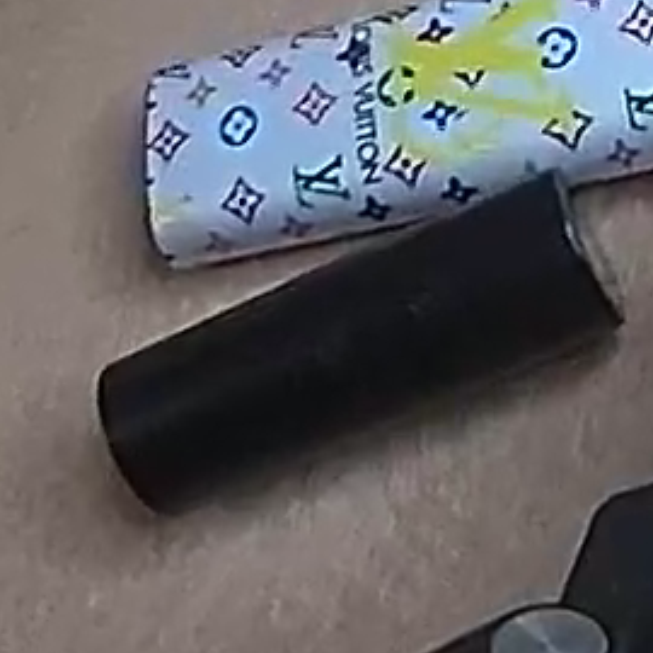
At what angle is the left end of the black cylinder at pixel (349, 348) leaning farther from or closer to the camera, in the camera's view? 16 degrees farther
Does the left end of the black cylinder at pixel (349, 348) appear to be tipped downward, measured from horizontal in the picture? Yes
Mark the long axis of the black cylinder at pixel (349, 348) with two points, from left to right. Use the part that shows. (108, 449) and (591, 244)
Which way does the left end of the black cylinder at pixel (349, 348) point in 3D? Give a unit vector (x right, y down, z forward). [-0.88, 0.38, 0.28]
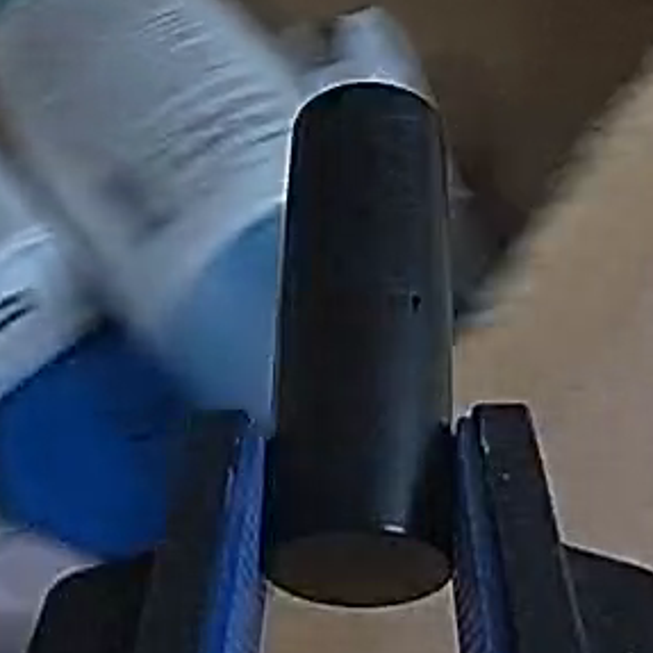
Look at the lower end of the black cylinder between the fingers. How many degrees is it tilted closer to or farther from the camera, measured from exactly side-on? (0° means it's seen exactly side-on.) 39 degrees closer
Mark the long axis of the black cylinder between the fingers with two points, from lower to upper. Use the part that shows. (347, 605) and (381, 84)
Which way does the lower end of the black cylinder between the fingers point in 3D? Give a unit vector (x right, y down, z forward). [-0.07, 0.79, -0.62]
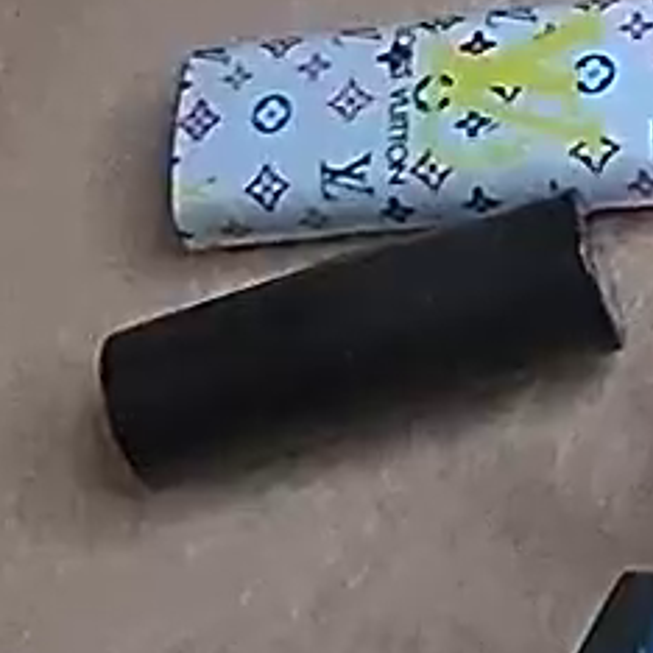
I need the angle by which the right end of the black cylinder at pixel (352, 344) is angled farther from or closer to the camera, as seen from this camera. 14 degrees closer
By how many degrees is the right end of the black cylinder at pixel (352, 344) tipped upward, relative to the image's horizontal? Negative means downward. 16
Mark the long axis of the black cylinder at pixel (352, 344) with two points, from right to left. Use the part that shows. (605, 272) and (101, 417)
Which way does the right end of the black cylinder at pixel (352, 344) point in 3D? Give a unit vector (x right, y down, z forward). [0.93, -0.26, -0.25]
